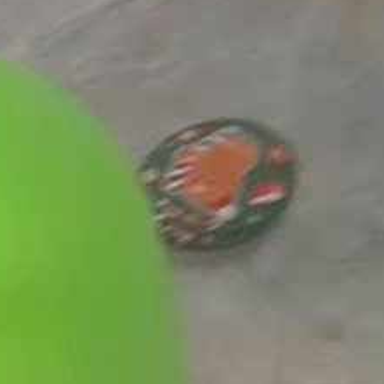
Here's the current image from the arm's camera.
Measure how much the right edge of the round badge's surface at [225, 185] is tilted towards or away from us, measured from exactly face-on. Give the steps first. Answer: Normal (right, down, forward): x=0.04, y=-0.55, z=-0.83
Result: 4° away
